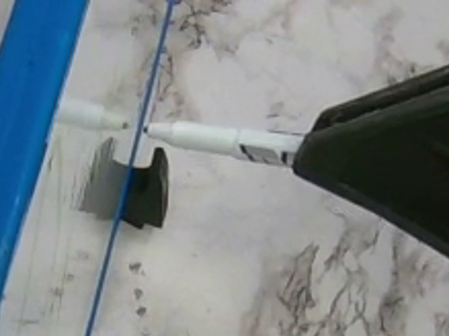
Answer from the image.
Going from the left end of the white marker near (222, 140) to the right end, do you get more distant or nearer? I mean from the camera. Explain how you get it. Ends: right (299, 152); left (146, 130)
Axis, left to right (right, down, forward): (0.97, 0.18, -0.19)
Result: Nearer.
